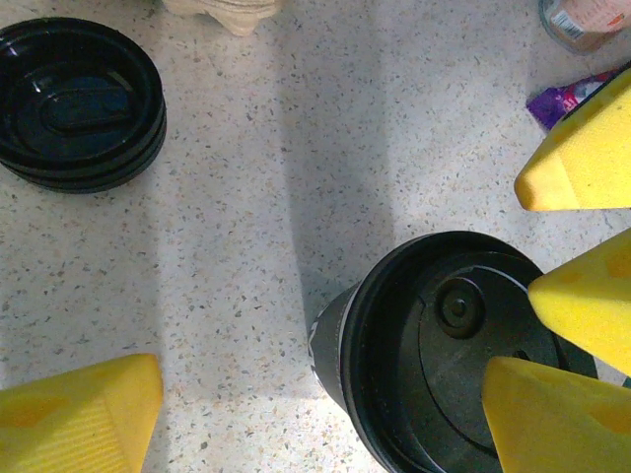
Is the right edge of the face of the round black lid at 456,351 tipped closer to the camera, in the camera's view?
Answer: no
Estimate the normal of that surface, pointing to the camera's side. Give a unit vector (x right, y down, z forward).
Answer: x=0.24, y=-0.05, z=-0.97
